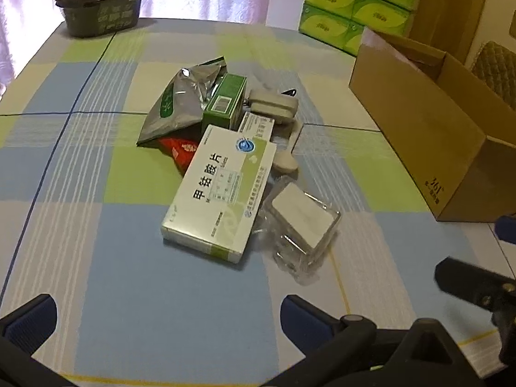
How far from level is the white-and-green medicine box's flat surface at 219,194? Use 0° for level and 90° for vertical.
16 deg.
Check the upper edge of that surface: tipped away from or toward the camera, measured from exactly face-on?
Away from the camera.
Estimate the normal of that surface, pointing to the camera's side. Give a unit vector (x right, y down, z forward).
x=0.15, y=-0.51, z=-0.85
